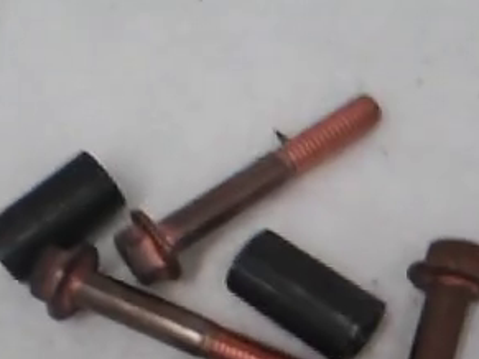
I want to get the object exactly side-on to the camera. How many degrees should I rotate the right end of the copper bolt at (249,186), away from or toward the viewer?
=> turn it toward the viewer by 16 degrees
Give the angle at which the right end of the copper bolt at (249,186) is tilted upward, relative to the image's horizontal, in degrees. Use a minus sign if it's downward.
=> 32
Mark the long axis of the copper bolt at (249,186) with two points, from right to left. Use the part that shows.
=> (378,105) and (126,263)
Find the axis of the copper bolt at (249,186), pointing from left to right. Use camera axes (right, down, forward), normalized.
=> [0.82, -0.50, 0.26]
